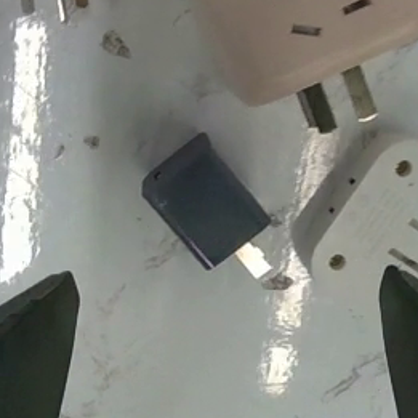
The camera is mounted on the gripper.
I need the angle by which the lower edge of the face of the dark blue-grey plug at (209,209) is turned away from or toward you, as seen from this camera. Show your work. Normal (right, down, forward): [0.18, 0.14, -0.97]
Result: 8° away from me
